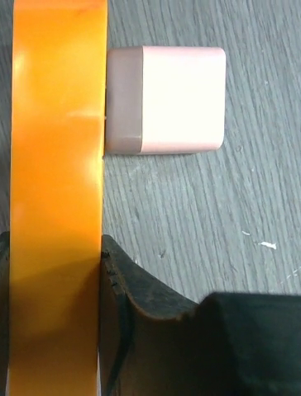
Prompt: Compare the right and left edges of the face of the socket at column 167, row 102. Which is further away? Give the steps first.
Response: Normal (right, down, forward): [0.30, 0.07, -0.95]
Result: the right edge

